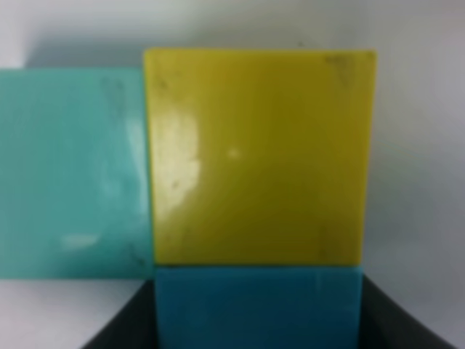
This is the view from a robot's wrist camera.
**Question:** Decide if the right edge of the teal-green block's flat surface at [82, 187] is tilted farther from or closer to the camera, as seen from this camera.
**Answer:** Closer

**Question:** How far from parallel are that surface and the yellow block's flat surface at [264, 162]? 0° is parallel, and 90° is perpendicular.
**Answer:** 12°

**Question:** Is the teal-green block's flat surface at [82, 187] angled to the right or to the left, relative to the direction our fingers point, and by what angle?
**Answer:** 12° left

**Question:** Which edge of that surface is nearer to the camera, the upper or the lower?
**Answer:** Upper

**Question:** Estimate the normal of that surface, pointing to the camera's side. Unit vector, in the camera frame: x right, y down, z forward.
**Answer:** [-0.20, 0.20, -0.96]

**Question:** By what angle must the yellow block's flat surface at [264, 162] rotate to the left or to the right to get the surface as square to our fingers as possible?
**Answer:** 0°

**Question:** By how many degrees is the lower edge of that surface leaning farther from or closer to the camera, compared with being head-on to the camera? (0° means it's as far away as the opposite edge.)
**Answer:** 10° farther

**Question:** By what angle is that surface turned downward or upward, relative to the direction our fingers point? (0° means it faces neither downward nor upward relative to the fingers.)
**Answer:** 10° up

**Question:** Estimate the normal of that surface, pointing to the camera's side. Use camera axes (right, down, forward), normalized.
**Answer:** [0.00, 0.21, -0.98]

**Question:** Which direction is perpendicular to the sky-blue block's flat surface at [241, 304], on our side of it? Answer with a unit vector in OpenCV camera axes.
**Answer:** [-0.03, 0.24, -0.97]

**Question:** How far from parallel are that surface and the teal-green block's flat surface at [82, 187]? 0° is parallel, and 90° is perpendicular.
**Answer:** 10°

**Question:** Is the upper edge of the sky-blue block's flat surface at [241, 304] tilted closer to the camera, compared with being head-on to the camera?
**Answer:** Yes

